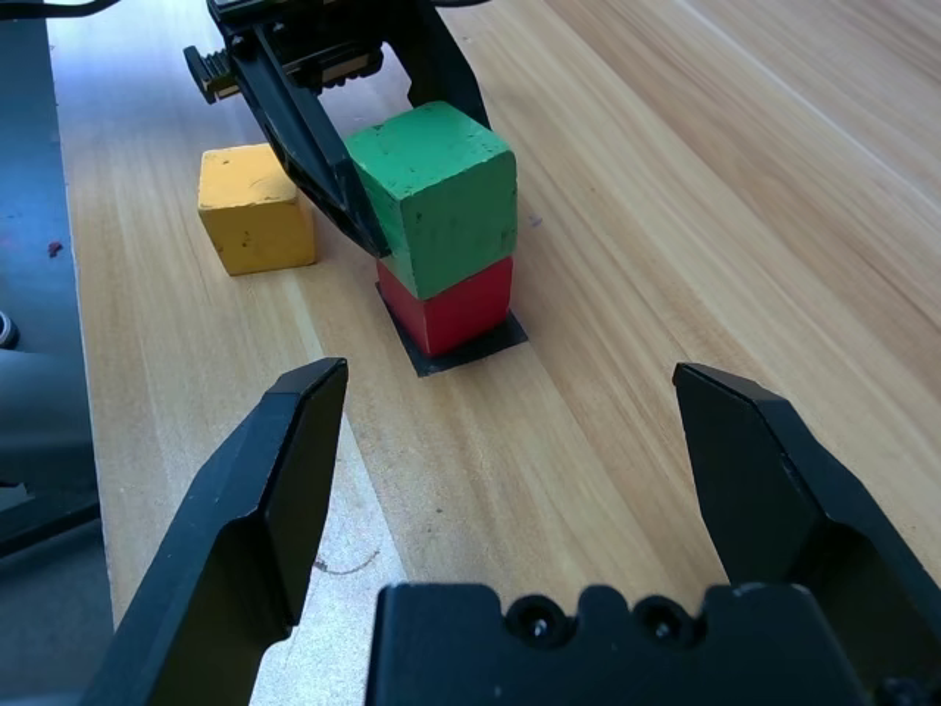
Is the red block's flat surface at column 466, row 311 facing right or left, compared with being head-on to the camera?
right
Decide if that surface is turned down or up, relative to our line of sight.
down
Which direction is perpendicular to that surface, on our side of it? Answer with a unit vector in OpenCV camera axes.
x=0.53, y=0.70, z=-0.48
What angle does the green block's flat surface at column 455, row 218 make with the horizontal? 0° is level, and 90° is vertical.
82°
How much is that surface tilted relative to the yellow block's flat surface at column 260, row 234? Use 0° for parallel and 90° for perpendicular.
25°
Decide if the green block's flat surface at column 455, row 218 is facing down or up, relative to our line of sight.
down
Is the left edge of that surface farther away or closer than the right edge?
closer
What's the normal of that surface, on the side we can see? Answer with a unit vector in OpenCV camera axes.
x=0.56, y=0.61, z=-0.56
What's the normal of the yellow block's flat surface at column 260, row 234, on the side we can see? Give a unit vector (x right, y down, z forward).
x=0.17, y=0.78, z=-0.60
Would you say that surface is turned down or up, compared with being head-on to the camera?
down
